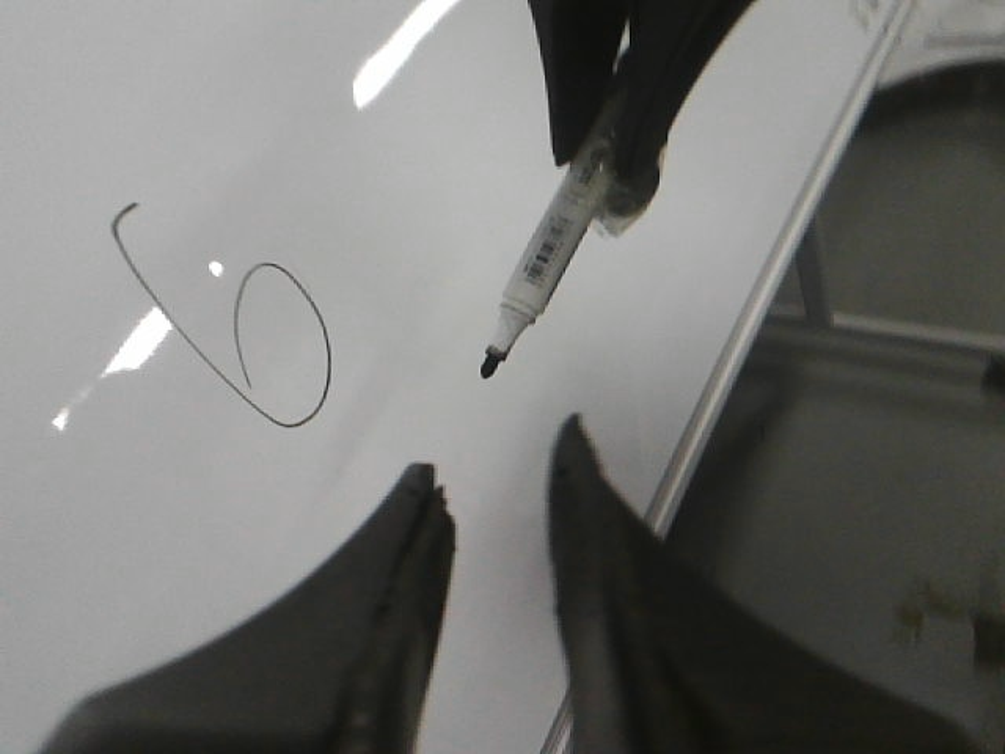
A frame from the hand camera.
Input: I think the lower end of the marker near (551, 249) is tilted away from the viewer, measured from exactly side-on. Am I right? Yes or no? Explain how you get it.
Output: Ends: lower (485, 378); upper (621, 111)
Axis, upper to lower (right, down, forward): [-0.45, 0.89, -0.08]
Result: no
